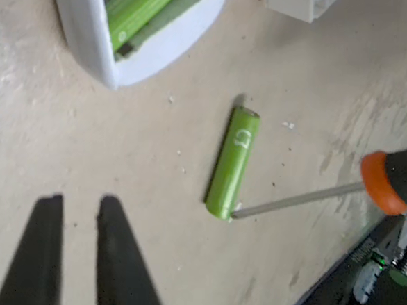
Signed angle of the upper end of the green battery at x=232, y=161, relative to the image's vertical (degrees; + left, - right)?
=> -16
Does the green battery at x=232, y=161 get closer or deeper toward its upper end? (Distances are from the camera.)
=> closer
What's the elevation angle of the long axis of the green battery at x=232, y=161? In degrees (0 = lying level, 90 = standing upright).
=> 2 deg
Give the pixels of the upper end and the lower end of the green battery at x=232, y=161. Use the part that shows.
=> x=247, y=108 and x=216, y=216
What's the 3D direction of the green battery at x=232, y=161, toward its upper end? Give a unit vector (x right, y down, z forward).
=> x=0.33, y=-0.90, z=-0.28
